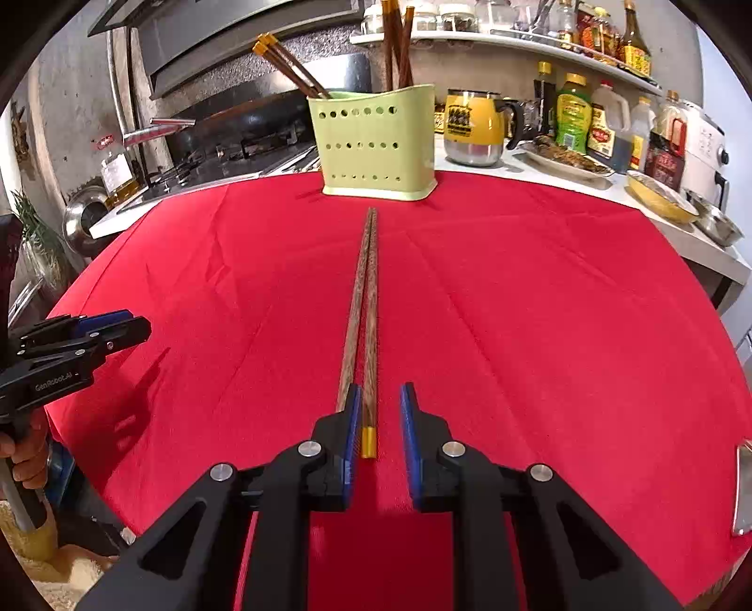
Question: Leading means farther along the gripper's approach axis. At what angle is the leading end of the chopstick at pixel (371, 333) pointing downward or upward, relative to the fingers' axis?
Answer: Up by 32°

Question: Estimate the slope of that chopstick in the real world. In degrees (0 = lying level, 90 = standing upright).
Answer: 0°

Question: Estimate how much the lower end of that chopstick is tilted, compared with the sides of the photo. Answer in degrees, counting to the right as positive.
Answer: -1

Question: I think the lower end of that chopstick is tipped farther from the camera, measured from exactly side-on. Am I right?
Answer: No

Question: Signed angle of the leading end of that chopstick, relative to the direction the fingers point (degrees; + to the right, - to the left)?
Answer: 0

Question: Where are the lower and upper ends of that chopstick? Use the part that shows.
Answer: (369, 458) and (373, 208)

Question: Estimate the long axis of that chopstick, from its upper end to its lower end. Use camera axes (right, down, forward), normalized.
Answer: [0.00, 0.69, -0.73]

